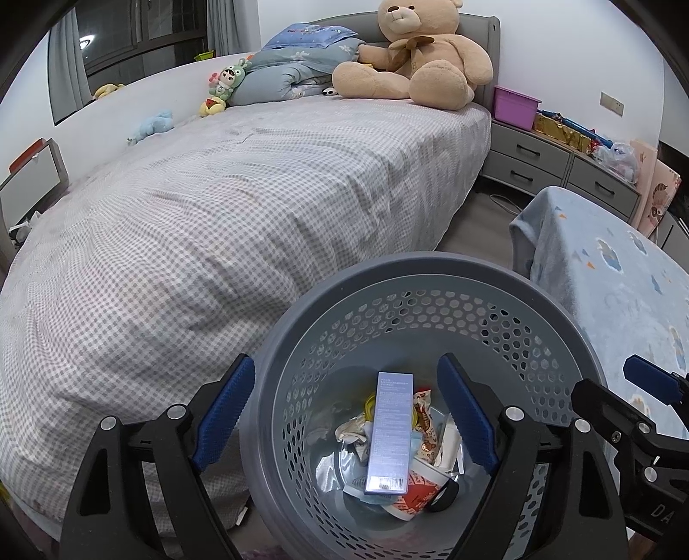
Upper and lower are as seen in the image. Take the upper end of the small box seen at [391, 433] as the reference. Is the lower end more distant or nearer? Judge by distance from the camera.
nearer
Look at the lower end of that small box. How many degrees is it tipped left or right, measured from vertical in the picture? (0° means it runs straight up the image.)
left by 4 degrees
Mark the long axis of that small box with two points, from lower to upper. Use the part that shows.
[386, 494] and [394, 372]
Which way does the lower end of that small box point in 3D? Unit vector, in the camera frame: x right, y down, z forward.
[-0.13, 0.65, -0.75]
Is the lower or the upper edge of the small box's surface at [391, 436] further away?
upper
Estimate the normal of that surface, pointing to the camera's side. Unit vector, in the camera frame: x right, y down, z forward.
[0.01, -0.76, -0.65]
